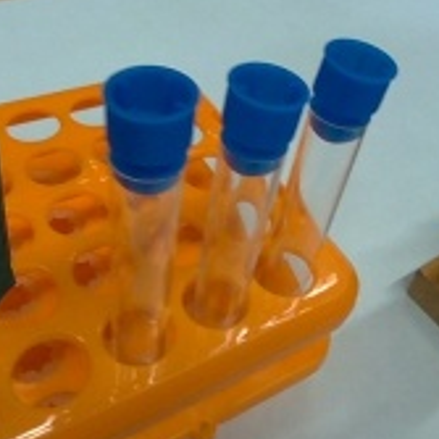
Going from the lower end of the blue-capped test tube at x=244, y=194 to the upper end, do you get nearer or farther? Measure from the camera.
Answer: nearer
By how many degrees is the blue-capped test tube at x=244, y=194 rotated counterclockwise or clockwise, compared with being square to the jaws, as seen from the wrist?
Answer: 8° clockwise
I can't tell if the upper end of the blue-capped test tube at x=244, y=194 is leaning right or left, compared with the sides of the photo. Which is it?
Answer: right
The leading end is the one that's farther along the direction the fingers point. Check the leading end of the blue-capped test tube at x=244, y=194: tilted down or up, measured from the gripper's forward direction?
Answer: down
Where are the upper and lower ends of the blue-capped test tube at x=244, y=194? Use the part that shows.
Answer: x=273, y=65 and x=215, y=327
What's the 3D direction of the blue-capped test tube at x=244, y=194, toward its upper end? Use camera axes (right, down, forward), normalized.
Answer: (0.12, -0.65, -0.75)
